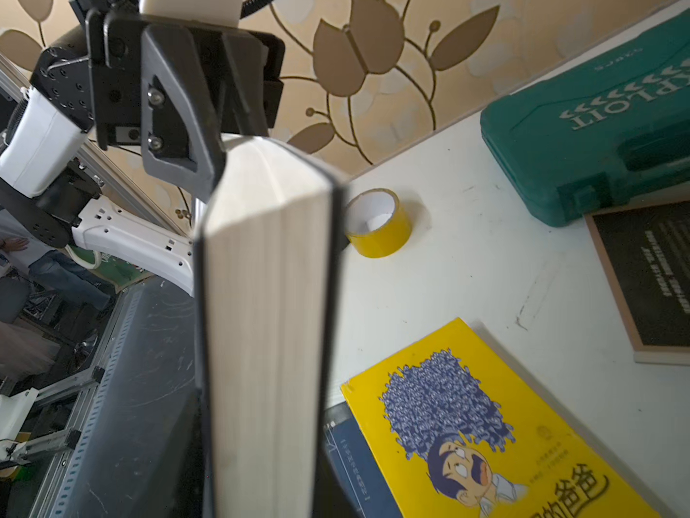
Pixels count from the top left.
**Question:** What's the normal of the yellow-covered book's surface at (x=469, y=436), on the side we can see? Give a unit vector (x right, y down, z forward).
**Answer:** [-0.28, -0.60, -0.74]

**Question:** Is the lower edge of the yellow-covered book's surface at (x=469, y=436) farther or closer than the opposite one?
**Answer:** Closer.

